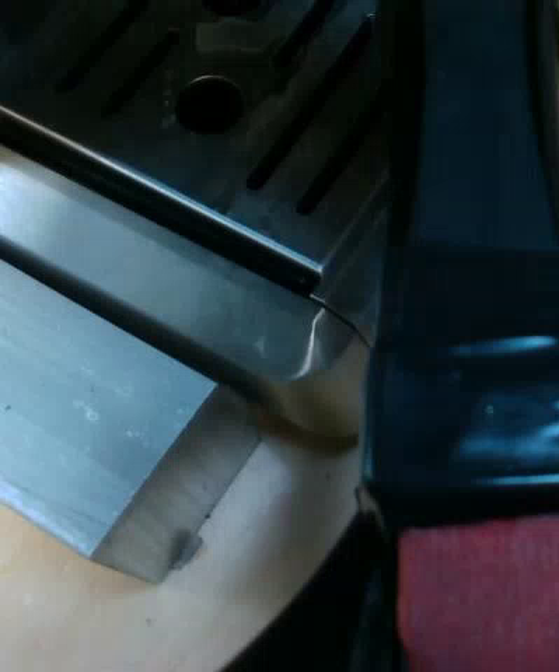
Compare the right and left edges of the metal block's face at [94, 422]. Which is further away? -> Left
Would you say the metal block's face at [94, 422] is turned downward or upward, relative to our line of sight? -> Up
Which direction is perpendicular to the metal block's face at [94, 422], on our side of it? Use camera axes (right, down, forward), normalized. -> (-0.20, -0.40, -0.90)
